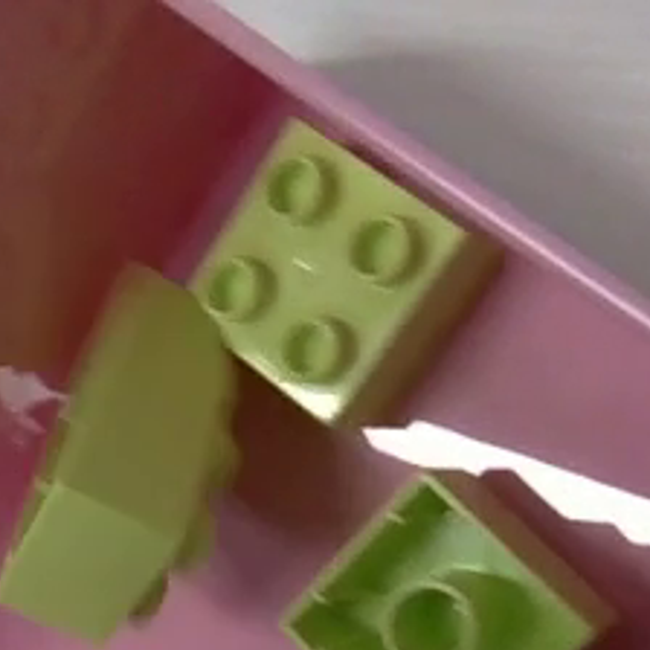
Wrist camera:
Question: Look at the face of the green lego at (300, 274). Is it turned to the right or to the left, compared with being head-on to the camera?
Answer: left

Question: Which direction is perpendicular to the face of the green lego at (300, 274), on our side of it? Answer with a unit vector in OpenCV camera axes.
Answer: [-0.35, -0.08, -0.93]

